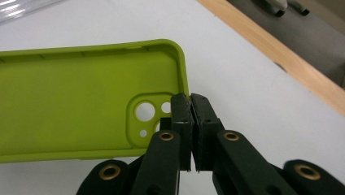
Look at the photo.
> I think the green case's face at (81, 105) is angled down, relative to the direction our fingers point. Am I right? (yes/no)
No.
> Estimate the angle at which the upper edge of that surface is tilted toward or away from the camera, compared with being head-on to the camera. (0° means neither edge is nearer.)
14 degrees away.
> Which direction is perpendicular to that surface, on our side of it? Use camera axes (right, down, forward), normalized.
(0.01, -0.26, -0.97)
